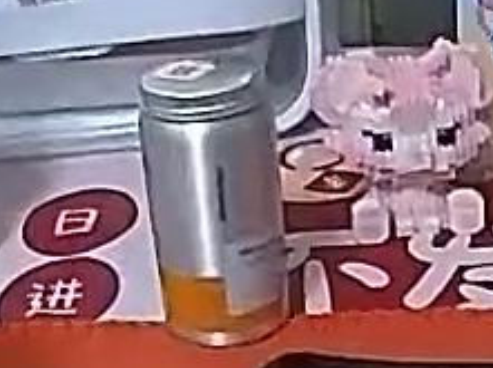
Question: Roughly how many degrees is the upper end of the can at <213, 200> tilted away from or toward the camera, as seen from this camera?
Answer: Toward the camera by 22°.

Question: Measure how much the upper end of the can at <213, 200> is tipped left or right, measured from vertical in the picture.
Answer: Left by 7°.

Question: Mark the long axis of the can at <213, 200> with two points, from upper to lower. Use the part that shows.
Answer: <195, 59> and <230, 341>

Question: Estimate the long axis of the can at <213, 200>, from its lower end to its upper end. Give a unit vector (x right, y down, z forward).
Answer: (-0.10, -0.92, -0.37)

